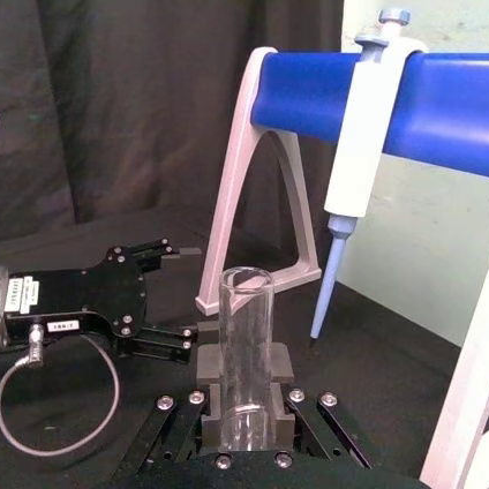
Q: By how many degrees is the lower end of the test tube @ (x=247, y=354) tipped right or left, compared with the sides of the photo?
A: Left by 2 degrees.
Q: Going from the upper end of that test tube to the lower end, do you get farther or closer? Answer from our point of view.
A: Farther.
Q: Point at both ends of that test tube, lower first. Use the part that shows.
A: (x=243, y=451) and (x=251, y=267)
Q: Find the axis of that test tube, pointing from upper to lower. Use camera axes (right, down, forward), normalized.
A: [-0.04, 0.96, 0.26]
